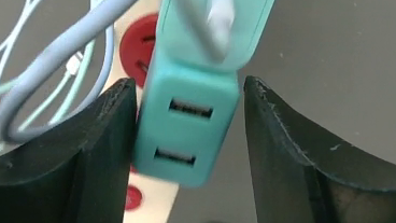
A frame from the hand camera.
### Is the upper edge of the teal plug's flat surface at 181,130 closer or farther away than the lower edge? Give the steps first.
Normal (right, down, forward): [-0.07, 0.56, -0.83]
Result: Closer.

